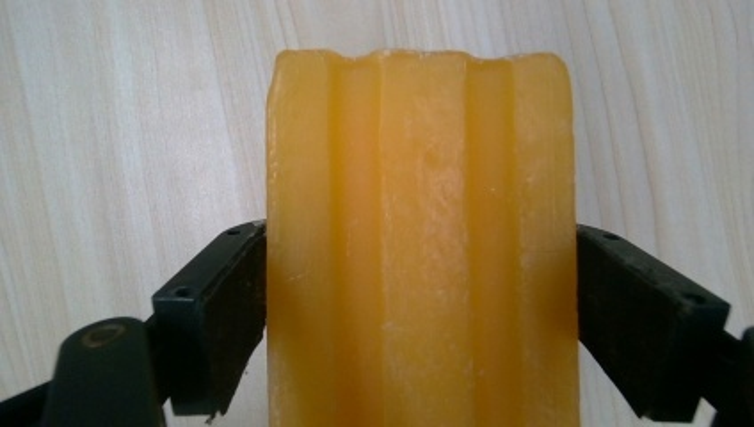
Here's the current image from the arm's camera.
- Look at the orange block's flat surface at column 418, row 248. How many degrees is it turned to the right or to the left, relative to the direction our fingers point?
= 0 degrees
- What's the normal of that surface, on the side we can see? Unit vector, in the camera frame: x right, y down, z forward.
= x=0.01, y=-0.04, z=-1.00
